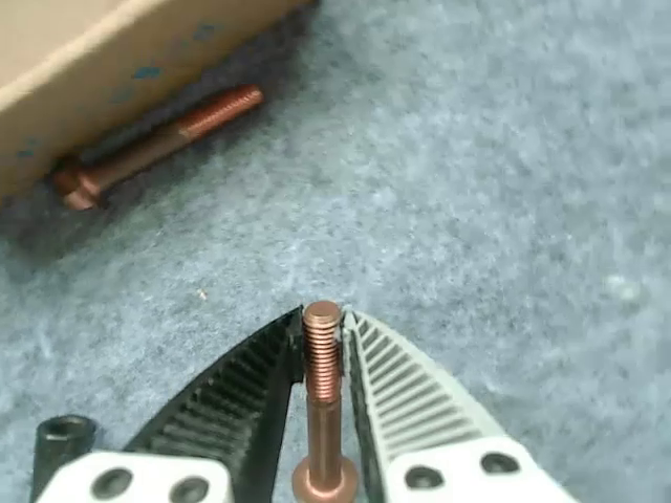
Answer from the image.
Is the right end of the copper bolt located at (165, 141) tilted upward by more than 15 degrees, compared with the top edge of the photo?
Yep

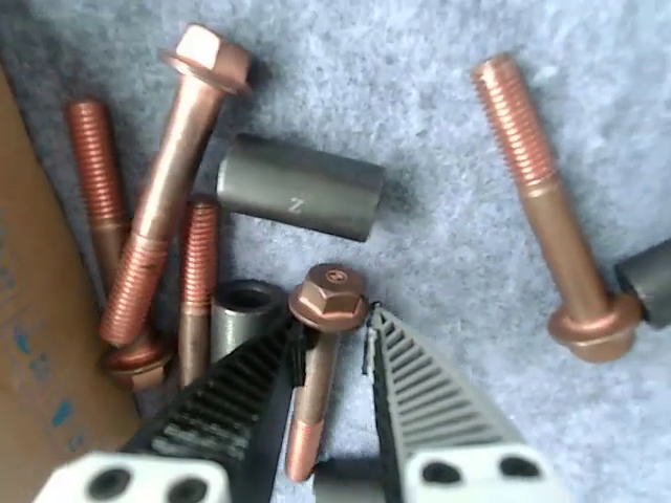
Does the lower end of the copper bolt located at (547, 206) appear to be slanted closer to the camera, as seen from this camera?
Nope

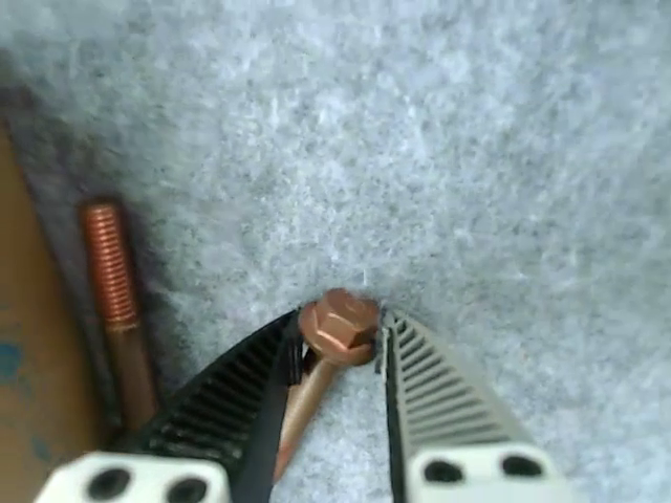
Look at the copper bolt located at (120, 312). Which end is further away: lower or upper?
The lower end

